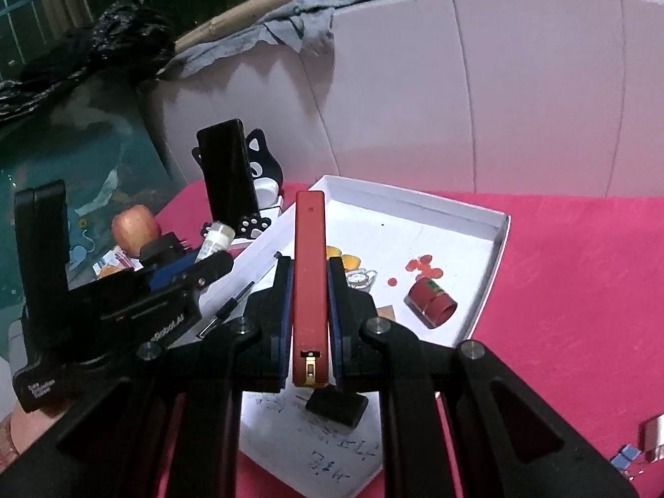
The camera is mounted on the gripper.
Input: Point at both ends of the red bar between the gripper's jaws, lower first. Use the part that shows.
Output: (x=311, y=386) and (x=310, y=191)
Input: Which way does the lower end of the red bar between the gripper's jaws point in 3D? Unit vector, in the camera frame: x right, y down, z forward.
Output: (0.04, 0.86, -0.52)
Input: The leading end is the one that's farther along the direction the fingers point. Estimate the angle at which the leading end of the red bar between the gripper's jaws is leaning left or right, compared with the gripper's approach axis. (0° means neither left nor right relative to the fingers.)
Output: 0°
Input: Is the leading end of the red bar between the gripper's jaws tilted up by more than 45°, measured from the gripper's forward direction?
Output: no
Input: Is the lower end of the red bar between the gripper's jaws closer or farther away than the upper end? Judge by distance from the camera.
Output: closer
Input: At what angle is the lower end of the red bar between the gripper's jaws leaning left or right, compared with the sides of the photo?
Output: 0°
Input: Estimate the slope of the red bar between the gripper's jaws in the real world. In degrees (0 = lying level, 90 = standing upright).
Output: 12°
